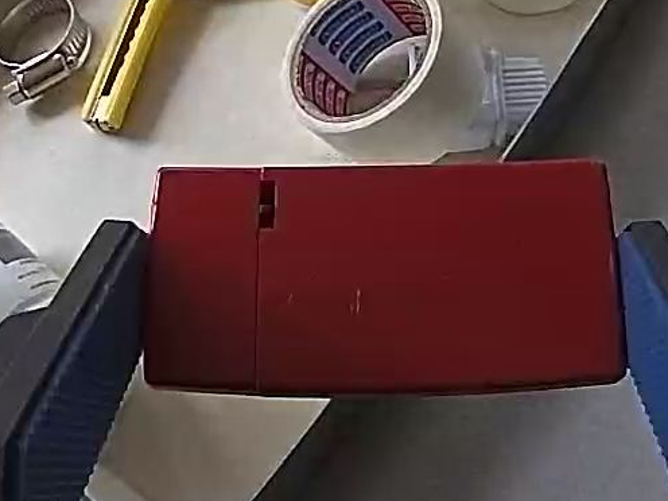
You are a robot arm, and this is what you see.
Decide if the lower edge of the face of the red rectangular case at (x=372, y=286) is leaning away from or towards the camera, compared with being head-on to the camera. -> towards
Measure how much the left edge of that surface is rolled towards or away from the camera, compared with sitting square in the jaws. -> 1° away
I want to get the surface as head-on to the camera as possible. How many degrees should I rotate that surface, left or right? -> turn it 2° right
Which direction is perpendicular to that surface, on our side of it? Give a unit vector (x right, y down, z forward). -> [-0.07, -0.22, -0.97]
